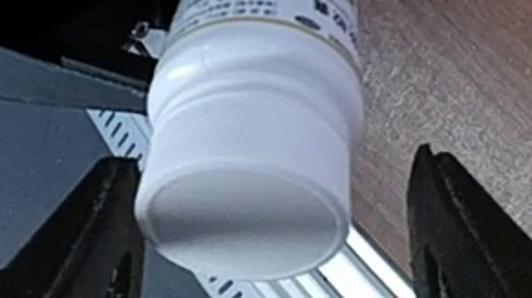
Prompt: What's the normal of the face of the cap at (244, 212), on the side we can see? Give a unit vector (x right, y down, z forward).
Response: x=-0.05, y=0.67, z=-0.74

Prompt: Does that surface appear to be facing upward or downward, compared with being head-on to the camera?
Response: down

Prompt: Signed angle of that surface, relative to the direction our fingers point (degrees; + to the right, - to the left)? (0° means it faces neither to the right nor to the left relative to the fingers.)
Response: -3

